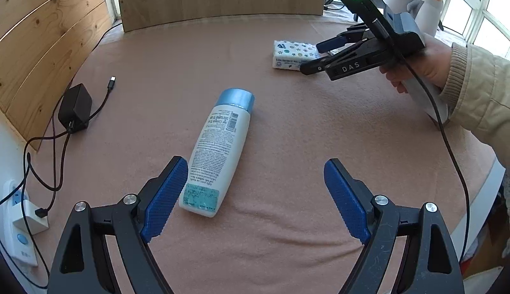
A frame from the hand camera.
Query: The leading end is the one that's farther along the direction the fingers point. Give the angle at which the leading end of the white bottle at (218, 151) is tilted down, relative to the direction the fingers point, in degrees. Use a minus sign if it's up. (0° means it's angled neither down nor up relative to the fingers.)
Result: -35
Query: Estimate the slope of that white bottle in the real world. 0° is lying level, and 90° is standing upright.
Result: 4 degrees
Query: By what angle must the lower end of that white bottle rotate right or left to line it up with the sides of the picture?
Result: Turn it right by 20 degrees
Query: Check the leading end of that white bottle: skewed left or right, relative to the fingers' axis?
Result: Right
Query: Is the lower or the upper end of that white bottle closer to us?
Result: Lower
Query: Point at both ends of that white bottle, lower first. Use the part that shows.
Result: (196, 214) and (241, 88)
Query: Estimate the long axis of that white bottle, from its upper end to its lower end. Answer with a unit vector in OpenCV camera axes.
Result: [-0.22, 0.87, -0.44]
